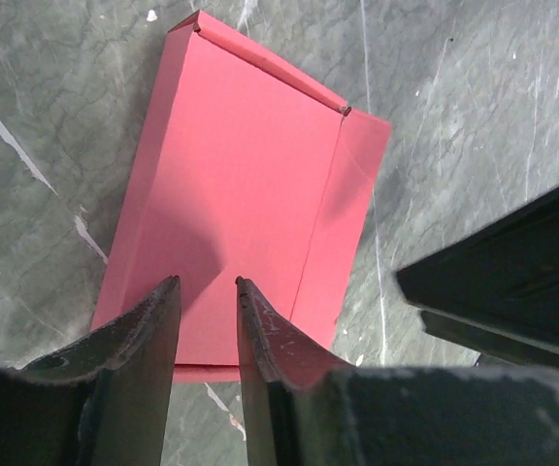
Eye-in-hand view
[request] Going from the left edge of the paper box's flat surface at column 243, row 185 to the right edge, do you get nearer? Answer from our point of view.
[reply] No
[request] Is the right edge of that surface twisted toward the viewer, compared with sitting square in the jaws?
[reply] No
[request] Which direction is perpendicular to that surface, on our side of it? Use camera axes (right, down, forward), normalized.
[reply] (0.63, 0.14, -0.76)
